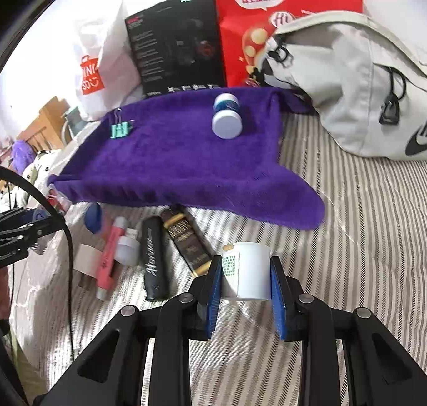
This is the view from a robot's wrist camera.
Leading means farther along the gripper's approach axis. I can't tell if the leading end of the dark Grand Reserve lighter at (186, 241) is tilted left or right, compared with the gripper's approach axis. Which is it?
Left.
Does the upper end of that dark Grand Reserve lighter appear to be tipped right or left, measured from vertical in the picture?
Left.
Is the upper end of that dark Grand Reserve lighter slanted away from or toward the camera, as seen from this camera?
Away from the camera.
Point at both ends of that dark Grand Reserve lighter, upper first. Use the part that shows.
(167, 208) and (207, 272)
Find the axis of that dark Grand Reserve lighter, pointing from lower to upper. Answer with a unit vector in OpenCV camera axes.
[-0.52, -0.64, 0.57]
